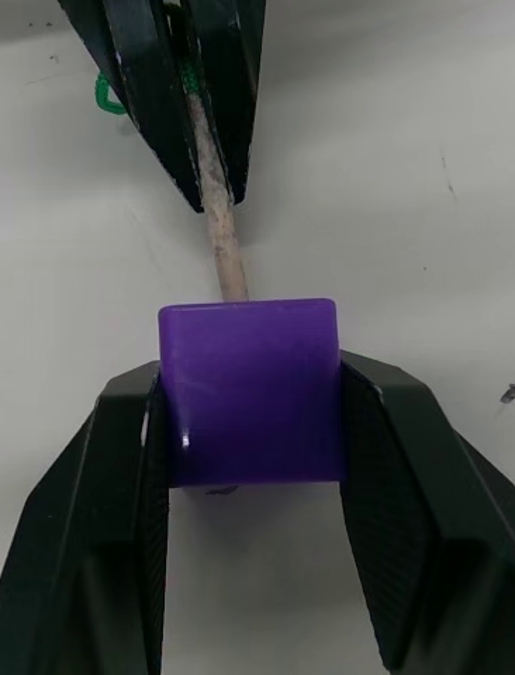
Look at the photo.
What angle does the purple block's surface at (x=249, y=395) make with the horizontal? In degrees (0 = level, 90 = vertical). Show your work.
Normal (right, down, forward): x=0.07, y=-0.14, z=-0.99
Up: x=0.06, y=-0.27, z=-0.96
Result: 7 deg.
